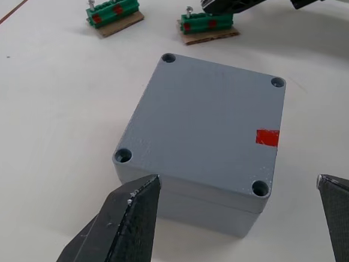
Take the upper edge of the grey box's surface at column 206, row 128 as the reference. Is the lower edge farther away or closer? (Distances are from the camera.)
Closer
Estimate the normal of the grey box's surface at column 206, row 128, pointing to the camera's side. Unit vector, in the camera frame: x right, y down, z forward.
x=-0.02, y=-0.60, z=-0.80
